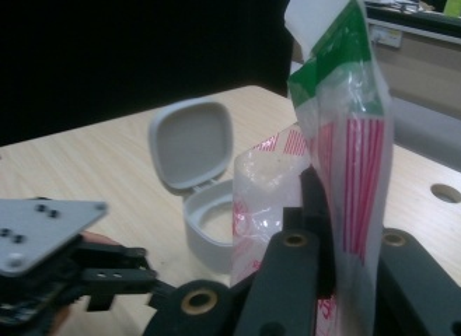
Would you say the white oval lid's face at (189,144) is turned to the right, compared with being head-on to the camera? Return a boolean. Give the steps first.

Normal (right, down, forward): [0.65, 0.43, -0.63]
Result: true

